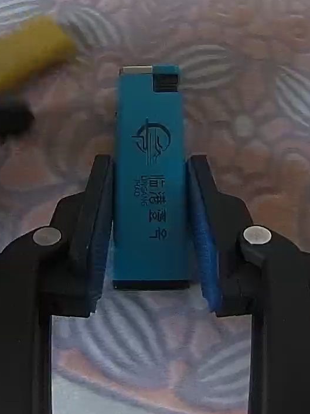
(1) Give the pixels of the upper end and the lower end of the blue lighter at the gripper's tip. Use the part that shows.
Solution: (147, 65) and (154, 290)
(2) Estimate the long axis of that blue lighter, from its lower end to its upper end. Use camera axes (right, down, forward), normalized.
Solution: x=-0.04, y=-0.97, z=0.25
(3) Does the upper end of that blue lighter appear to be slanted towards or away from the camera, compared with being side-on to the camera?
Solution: Away from the camera.
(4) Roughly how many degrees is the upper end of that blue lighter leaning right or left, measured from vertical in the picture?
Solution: Left by 2°.
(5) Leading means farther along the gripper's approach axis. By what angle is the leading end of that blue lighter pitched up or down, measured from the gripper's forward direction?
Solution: Up by 40°.
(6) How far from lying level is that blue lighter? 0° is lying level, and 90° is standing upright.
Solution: 0°.
